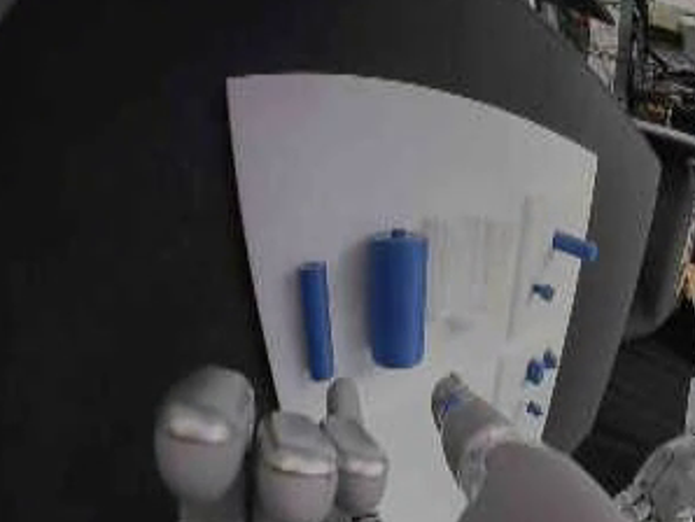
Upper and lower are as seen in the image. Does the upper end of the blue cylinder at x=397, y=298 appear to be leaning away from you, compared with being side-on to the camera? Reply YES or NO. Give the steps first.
Ends: upper x=398, y=229; lower x=396, y=366
Axis, lower to upper (right, down, forward): [-0.03, -0.99, -0.11]
Result: NO

